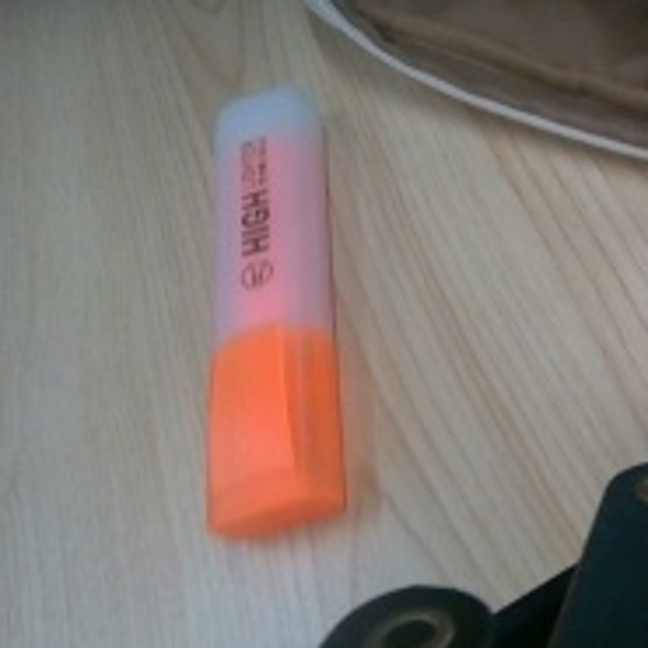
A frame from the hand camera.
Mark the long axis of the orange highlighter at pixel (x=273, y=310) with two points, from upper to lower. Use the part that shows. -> (x=269, y=85) and (x=278, y=532)
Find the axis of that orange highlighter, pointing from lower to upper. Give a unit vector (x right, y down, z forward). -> (-0.04, -0.83, 0.55)
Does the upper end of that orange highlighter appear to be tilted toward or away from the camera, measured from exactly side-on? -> Away from the camera.
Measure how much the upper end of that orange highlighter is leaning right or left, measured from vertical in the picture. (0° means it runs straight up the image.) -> 1 degree left.
